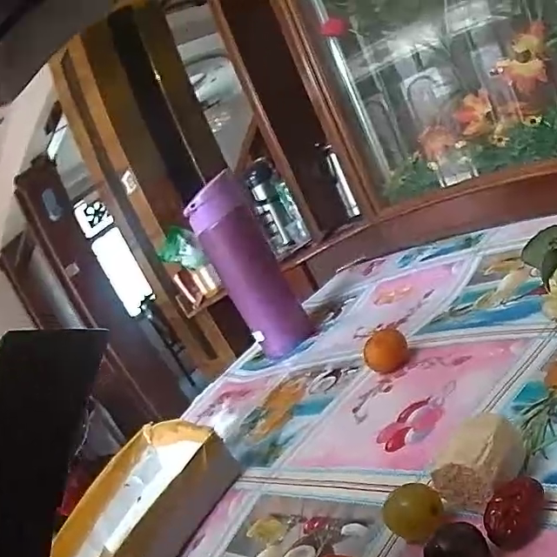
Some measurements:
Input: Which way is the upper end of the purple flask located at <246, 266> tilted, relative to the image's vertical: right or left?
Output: Left
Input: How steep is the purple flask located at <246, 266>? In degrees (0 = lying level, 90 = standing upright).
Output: 87°
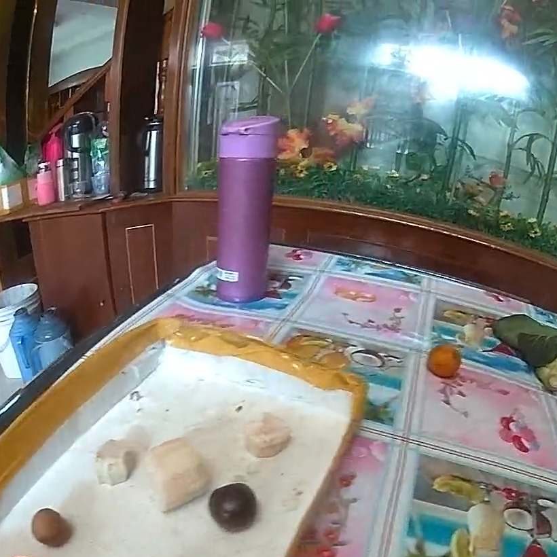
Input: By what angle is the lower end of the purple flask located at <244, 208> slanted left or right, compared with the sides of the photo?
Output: 4° left
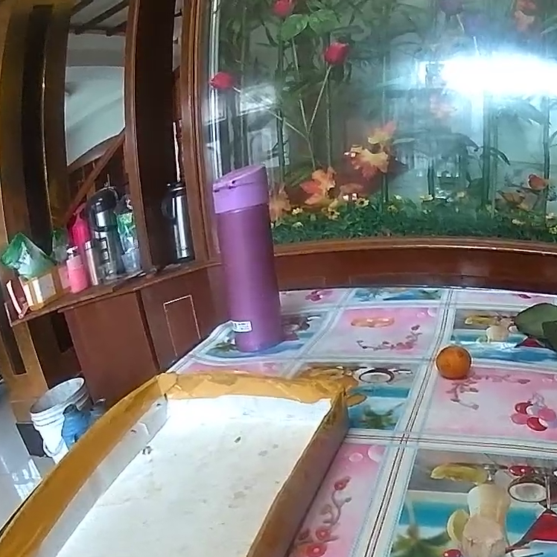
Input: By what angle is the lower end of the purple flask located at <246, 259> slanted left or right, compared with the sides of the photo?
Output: 5° right
